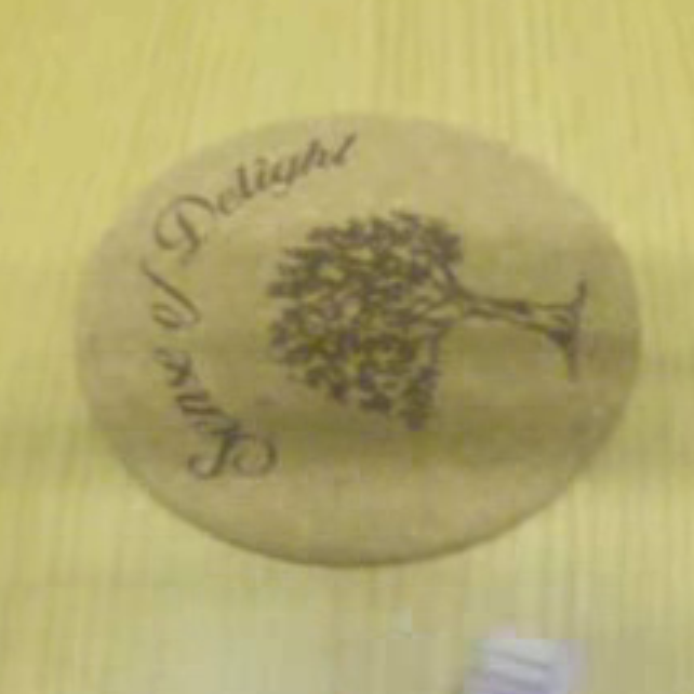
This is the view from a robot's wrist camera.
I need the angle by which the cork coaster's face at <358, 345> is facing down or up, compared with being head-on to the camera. up by 30°
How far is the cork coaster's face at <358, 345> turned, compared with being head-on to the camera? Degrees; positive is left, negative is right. 1
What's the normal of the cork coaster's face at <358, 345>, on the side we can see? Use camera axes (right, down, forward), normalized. [-0.02, -0.50, -0.87]
